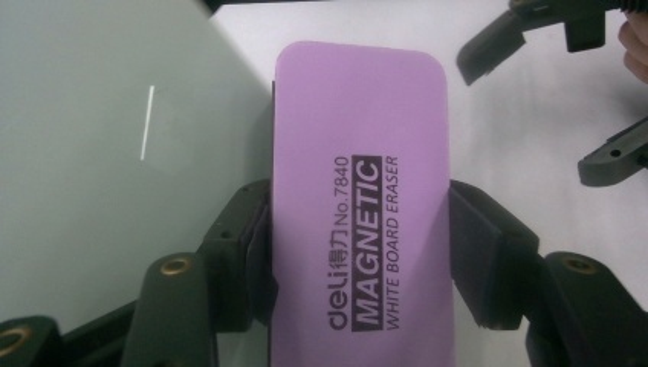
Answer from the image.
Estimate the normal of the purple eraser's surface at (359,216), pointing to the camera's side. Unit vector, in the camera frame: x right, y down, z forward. [0.16, -0.12, -0.98]
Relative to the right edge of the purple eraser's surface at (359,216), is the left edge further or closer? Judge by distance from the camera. Closer.
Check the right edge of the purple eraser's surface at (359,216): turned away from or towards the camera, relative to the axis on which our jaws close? Away.
